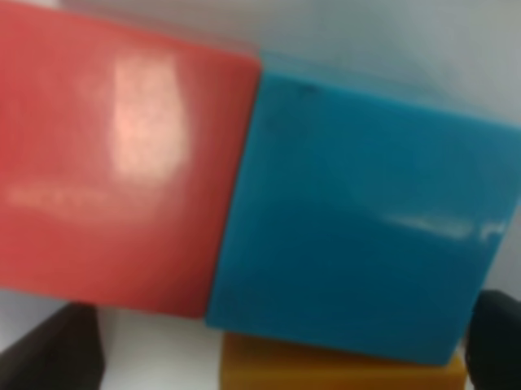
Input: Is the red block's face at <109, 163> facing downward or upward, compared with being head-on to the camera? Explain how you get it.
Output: Normal (right, down, forward): (0.03, 0.31, -0.95)
Result: down
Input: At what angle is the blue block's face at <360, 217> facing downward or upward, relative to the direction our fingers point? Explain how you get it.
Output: Normal (right, down, forward): (0.01, 0.31, -0.95)
Fingers: (-0.03, -0.38, 0.92)
Result: 4° up
